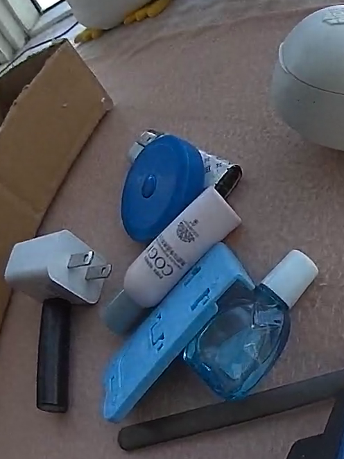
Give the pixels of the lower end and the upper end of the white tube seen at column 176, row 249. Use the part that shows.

column 130, row 301 and column 225, row 200

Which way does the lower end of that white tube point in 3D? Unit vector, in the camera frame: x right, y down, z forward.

(-0.71, 0.70, 0.11)

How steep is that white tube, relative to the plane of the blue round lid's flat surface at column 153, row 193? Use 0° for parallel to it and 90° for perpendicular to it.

18 degrees.

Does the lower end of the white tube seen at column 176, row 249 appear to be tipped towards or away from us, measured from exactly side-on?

Away.

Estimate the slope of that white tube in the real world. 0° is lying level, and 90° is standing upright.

2 degrees.

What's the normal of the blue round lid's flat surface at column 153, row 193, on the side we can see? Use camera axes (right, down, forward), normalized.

(-0.72, -0.18, -0.67)

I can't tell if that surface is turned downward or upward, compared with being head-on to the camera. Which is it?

Up.

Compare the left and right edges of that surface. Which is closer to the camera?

Right.

